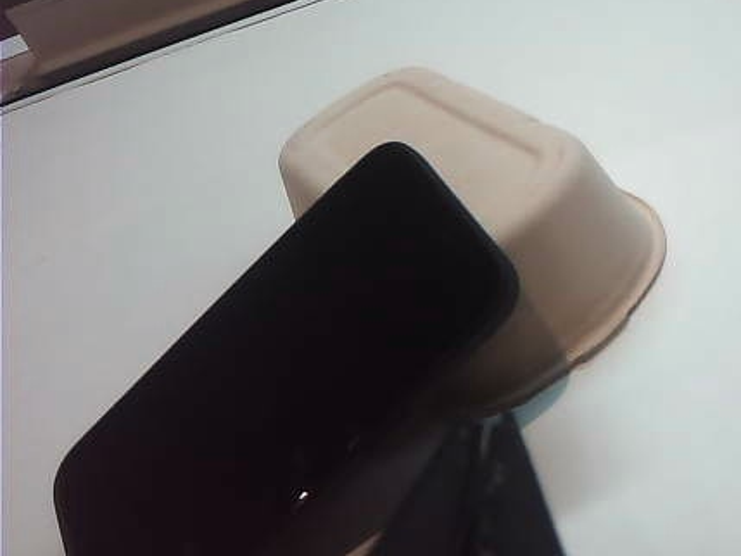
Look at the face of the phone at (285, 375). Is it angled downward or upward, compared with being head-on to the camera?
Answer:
Upward
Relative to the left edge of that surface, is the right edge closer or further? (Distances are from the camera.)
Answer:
Closer
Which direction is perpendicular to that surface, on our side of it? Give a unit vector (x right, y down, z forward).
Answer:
[-0.55, -0.30, -0.78]
